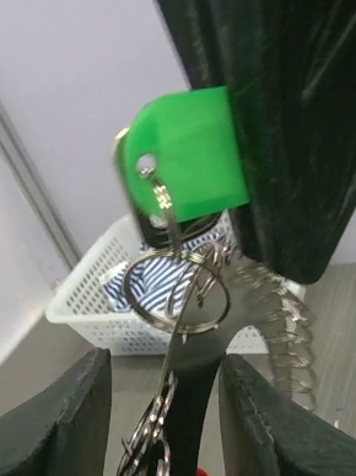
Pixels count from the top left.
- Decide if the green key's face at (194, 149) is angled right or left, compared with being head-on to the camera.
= Right
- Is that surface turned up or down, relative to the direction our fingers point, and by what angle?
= 36° up
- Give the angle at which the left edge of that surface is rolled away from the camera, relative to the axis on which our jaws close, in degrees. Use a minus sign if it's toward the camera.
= -21
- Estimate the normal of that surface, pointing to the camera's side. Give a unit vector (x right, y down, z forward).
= [0.37, 0.12, -0.92]
